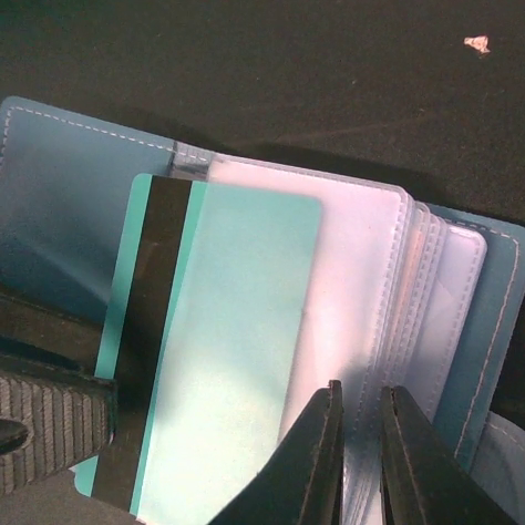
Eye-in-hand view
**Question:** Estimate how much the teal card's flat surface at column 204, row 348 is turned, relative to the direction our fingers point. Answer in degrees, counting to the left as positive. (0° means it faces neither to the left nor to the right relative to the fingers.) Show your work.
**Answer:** Normal (right, down, forward): x=-0.49, y=-0.04, z=-0.87
Fingers: x=0.20, y=-0.44, z=0.88
Result: 18

